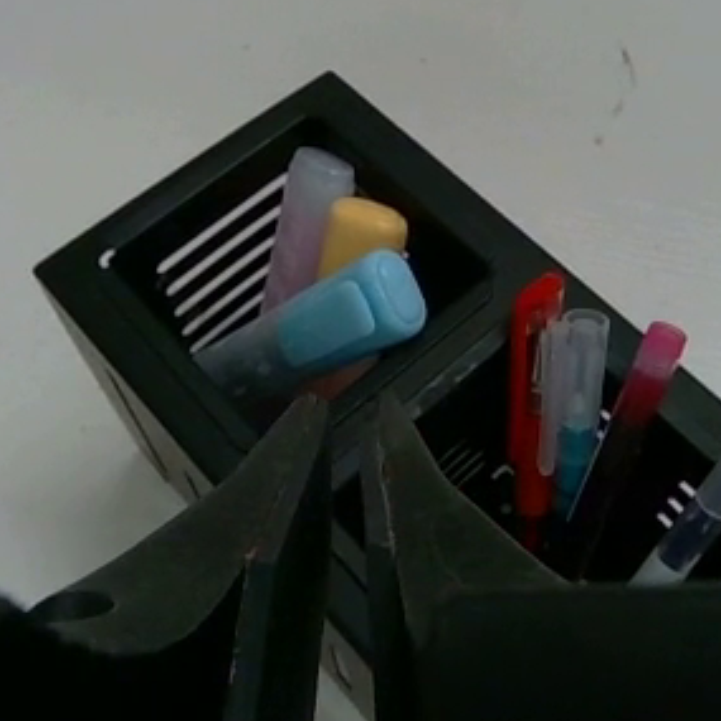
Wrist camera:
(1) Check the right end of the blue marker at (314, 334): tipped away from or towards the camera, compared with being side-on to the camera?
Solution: Towards.
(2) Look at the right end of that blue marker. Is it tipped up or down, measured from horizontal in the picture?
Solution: Up.
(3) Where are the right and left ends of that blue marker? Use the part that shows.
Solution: (416, 283) and (209, 387)
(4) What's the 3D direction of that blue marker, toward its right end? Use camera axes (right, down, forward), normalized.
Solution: x=0.59, y=-0.26, z=-0.77
